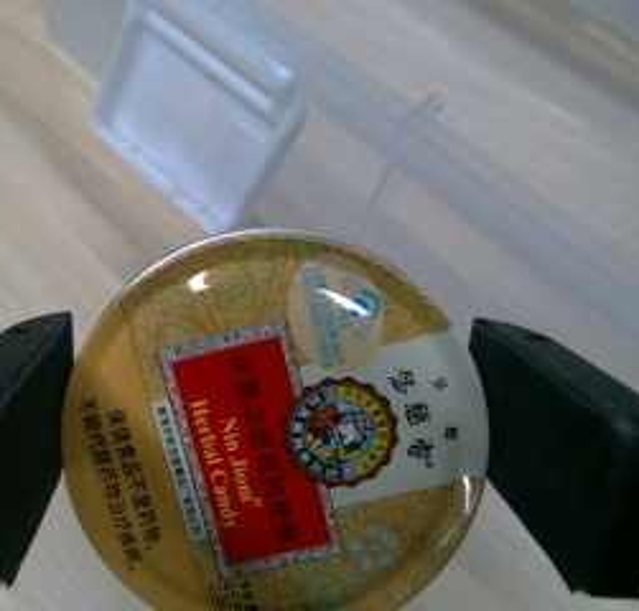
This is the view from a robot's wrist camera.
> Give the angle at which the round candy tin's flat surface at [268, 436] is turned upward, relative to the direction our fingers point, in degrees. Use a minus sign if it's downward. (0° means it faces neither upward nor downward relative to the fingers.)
20
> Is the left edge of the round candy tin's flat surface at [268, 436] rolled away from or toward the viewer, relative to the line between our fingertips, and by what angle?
Away from the viewer by 1°
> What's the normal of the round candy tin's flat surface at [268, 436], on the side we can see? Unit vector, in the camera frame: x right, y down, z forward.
x=0.17, y=-0.03, z=-0.99
